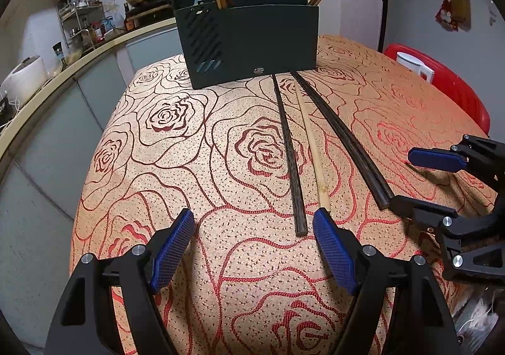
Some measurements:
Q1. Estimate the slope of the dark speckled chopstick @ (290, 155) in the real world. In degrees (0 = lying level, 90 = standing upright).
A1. 1 degree

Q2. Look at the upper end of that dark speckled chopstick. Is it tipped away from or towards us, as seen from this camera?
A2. Away from us

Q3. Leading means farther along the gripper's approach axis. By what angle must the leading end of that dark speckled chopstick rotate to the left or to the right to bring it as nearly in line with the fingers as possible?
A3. Turn it to the left by 1 degree

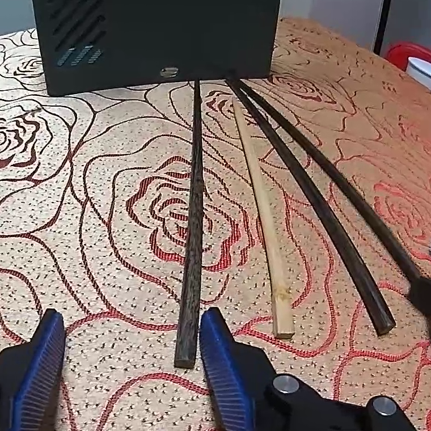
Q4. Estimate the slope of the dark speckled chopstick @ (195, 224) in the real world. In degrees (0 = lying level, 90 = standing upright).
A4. 1 degree

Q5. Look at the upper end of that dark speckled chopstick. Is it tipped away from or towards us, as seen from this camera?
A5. Away from us

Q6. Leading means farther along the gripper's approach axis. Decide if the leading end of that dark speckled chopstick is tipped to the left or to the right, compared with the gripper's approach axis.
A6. To the right

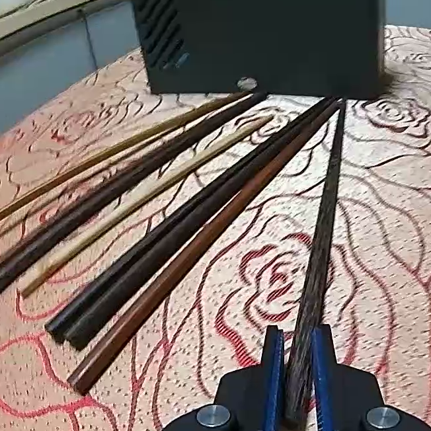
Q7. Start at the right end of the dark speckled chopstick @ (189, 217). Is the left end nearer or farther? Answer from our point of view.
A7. Nearer

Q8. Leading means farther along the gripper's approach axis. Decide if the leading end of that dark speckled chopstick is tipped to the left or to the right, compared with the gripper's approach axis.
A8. To the right

